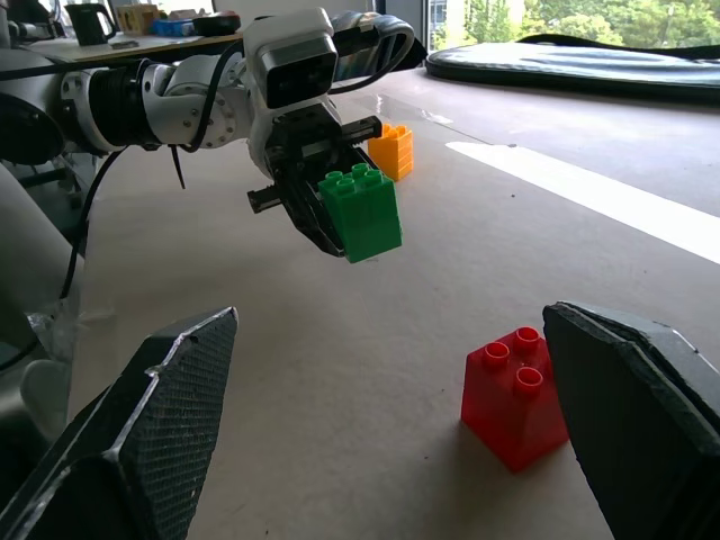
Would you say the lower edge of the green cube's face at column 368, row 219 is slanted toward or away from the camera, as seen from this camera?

Away from the camera.

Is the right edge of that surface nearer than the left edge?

Nope.

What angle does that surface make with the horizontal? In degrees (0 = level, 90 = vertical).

88°.

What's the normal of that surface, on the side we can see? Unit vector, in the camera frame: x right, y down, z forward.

[0.28, 0.48, -0.83]

